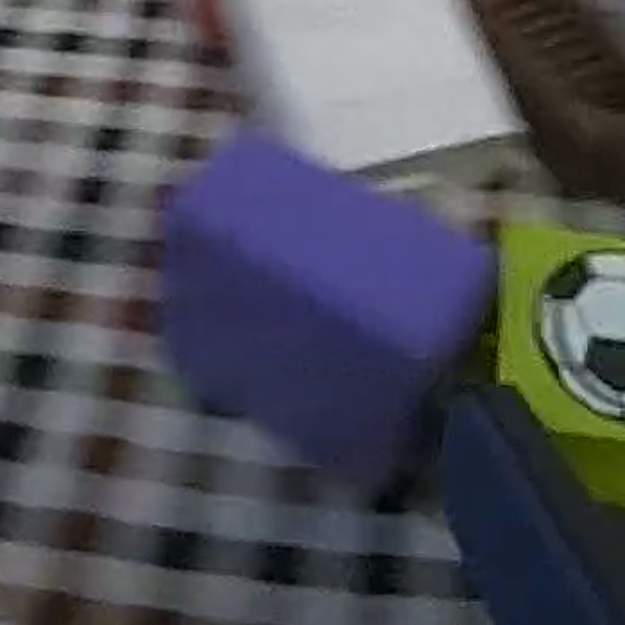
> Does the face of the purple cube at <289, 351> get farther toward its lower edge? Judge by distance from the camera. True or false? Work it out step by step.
Normal (right, down, forward): (-0.51, 0.60, -0.61)
Result: true
